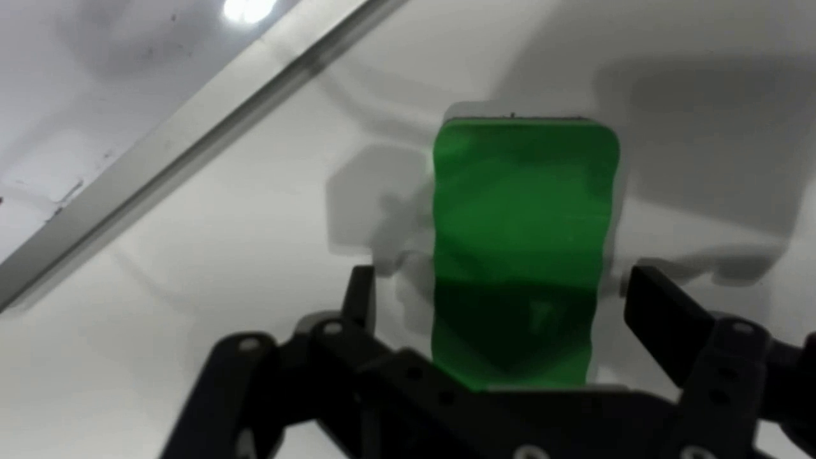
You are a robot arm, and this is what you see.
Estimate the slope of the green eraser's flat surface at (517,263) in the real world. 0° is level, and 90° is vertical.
2 degrees
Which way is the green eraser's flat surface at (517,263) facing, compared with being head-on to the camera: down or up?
down
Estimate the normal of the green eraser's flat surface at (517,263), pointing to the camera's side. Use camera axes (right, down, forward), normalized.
(-0.11, 0.28, -0.95)
